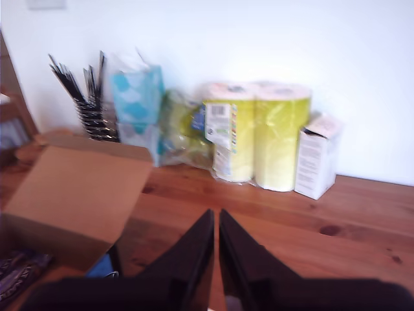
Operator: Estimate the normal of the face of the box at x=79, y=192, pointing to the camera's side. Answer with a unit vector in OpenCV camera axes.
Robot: (-0.23, -0.60, -0.77)
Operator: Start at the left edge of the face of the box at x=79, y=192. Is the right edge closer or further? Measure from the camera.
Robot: closer
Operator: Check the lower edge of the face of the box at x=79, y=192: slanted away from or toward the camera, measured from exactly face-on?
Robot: toward the camera
